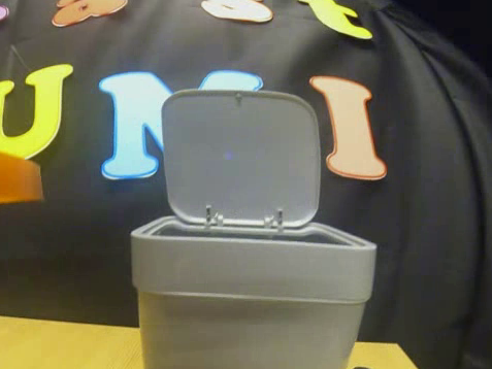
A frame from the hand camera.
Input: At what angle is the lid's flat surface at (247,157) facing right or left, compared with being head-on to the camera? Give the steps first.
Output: Normal (right, down, forward): [0.12, 0.04, -0.99]
Result: right by 7 degrees
